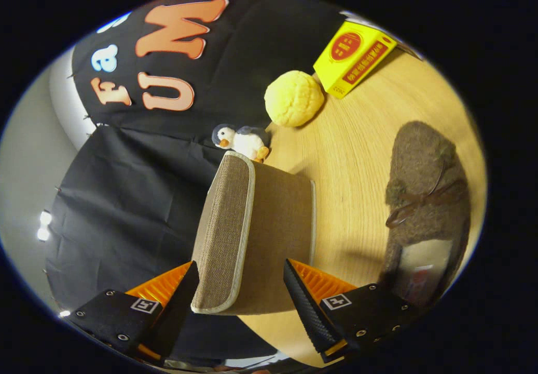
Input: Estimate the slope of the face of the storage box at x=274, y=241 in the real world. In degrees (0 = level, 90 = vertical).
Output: 85°
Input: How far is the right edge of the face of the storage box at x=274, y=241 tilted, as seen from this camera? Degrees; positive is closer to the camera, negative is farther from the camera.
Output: -37
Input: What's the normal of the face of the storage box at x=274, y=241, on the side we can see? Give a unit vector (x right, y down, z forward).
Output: (0.56, -0.36, -0.75)
